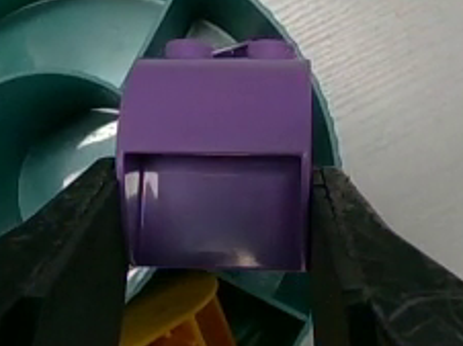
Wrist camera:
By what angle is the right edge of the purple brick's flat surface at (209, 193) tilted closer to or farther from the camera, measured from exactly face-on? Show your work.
Normal (right, down, forward): x=-0.06, y=0.11, z=-0.99
Result: 5 degrees closer.
